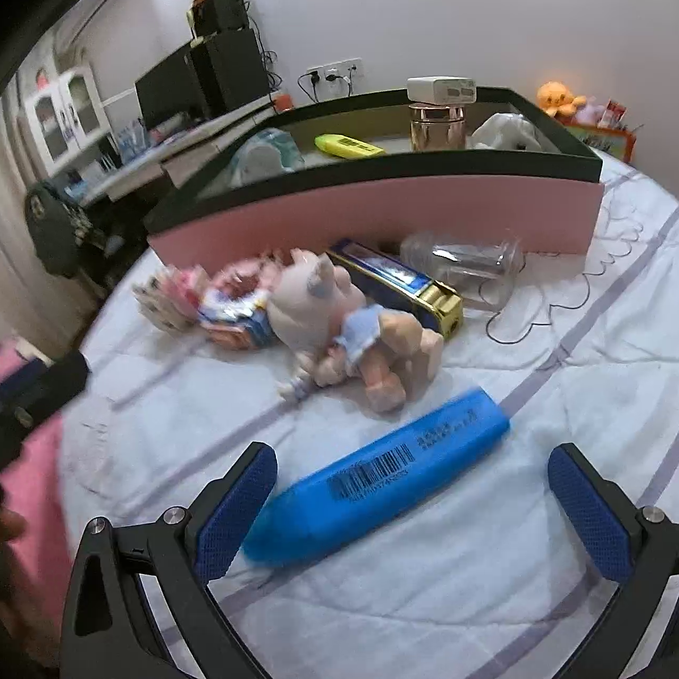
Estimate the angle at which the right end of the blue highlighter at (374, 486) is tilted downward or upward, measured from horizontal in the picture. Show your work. Ends: right (497, 402); left (245, 558)
Result: upward by 32 degrees
